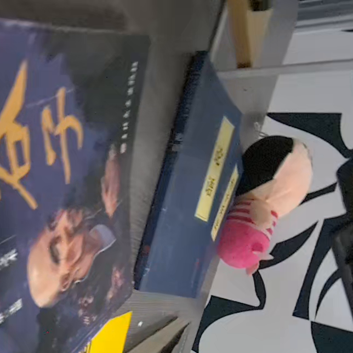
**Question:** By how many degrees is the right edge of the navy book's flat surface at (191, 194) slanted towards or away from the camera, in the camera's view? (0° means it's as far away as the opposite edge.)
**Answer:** 69° away

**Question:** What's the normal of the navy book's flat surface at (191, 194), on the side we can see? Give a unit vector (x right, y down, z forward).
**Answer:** (0.92, 0.10, -0.39)

